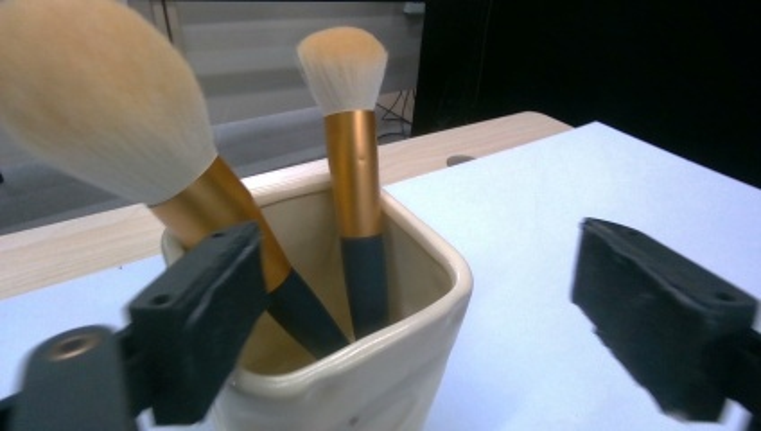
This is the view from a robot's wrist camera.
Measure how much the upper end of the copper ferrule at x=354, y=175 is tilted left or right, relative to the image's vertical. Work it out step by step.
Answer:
Ends: upper x=348, y=111; lower x=360, y=236
Result: 5° left
